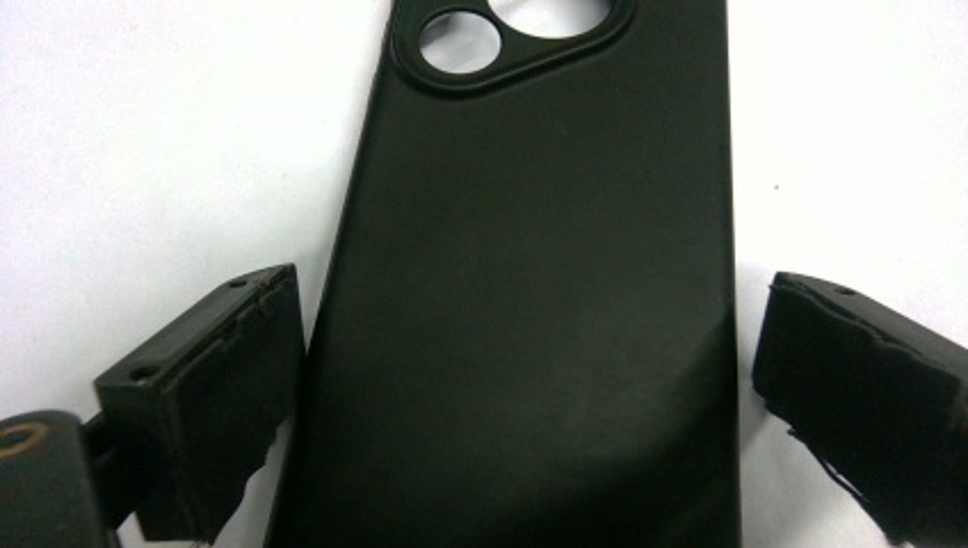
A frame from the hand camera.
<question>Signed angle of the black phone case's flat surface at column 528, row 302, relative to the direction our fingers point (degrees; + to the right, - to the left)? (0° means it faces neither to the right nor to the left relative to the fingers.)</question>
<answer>-3</answer>
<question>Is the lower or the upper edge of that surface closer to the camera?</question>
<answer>Lower</answer>
